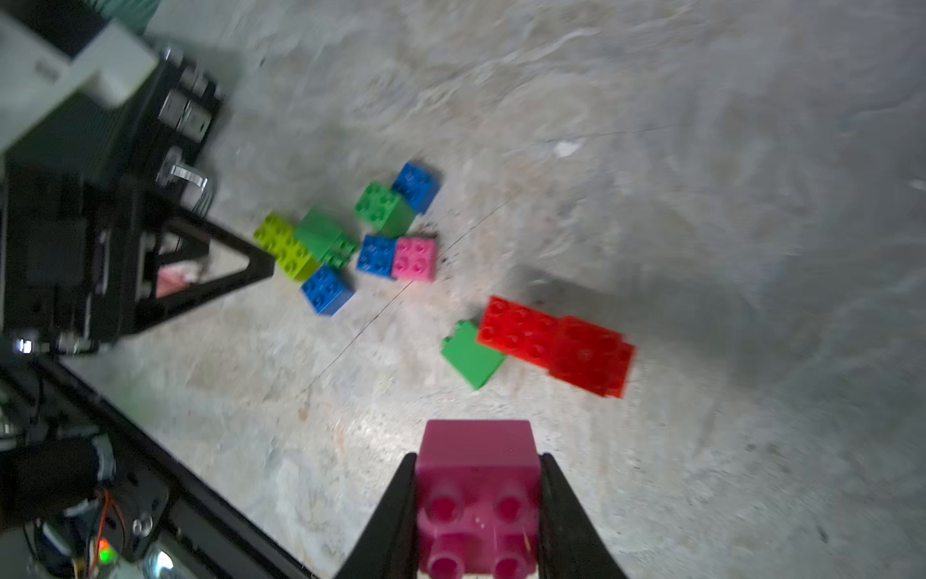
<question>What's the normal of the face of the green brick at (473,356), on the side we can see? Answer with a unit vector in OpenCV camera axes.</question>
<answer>x=-0.18, y=-0.18, z=-0.97</answer>
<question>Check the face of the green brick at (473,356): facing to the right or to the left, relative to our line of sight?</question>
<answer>Left</answer>
